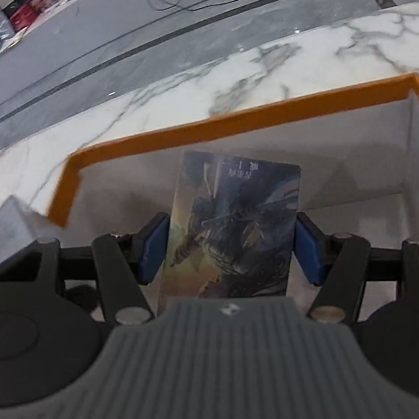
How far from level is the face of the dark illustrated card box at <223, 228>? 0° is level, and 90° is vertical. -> 23°
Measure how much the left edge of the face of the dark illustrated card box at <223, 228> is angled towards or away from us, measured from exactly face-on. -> 6° away
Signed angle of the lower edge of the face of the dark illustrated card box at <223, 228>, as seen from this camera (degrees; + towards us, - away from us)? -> 8
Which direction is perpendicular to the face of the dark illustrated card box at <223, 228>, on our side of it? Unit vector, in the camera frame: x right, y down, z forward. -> [-0.15, -0.19, -0.97]
